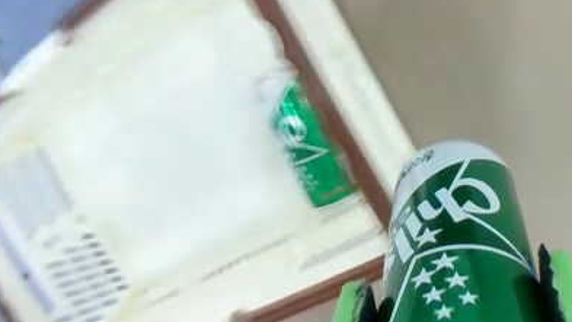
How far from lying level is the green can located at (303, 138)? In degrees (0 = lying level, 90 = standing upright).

2°.

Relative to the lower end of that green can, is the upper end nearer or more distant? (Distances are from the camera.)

Nearer.

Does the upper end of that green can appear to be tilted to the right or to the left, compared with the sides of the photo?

To the left.

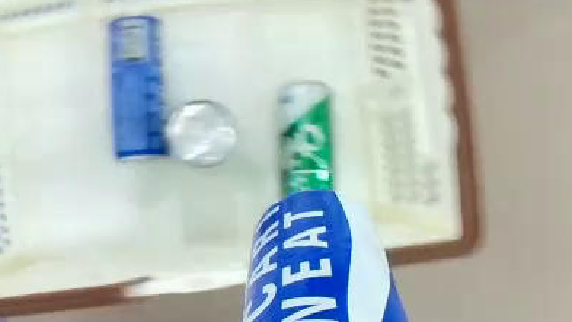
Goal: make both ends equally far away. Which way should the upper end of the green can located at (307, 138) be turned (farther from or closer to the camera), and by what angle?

Turn it closer to the camera by 5°.

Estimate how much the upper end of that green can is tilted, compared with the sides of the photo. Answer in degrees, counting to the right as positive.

-1

